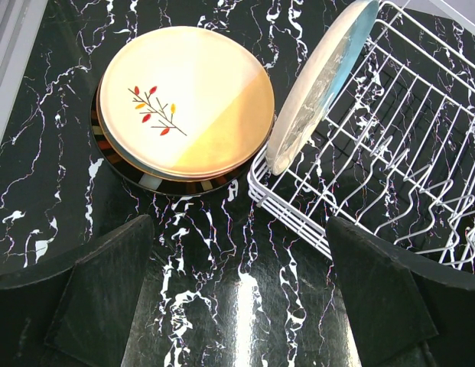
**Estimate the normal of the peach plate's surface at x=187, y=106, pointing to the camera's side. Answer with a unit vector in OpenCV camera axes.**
x=0.16, y=-0.28, z=-0.95

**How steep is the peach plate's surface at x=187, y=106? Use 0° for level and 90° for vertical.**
1 degree

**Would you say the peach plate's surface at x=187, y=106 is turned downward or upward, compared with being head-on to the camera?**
up

